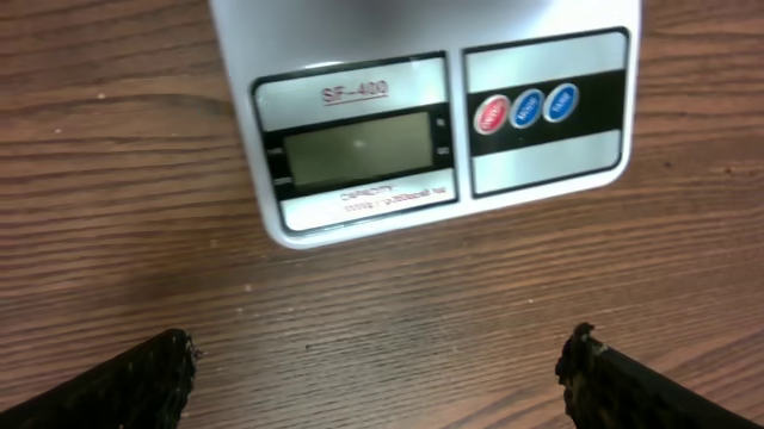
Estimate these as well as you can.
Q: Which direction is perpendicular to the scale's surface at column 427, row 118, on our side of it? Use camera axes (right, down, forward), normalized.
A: x=0.20, y=0.29, z=-0.94
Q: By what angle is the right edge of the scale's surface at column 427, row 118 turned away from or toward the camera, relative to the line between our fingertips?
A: away from the camera by 12 deg
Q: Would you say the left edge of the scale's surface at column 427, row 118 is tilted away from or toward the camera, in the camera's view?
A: toward the camera
